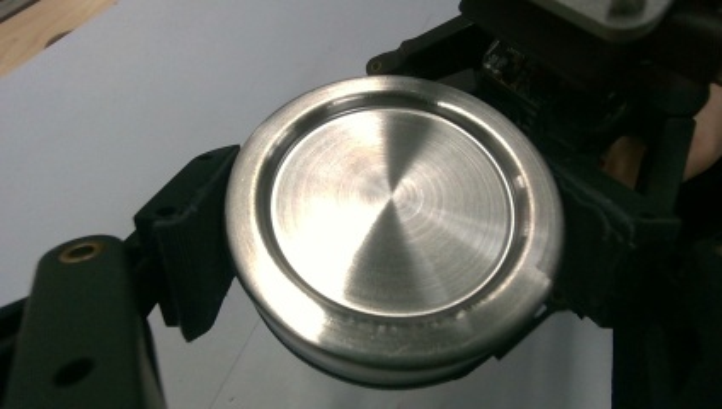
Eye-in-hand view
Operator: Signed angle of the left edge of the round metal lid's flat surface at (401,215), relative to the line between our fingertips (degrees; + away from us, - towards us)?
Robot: 1
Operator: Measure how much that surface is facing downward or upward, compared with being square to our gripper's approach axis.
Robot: up by 44°
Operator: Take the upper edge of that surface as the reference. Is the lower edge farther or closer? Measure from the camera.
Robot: closer
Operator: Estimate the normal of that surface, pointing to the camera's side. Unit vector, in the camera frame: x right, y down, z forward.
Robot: [-0.02, -0.44, -0.90]
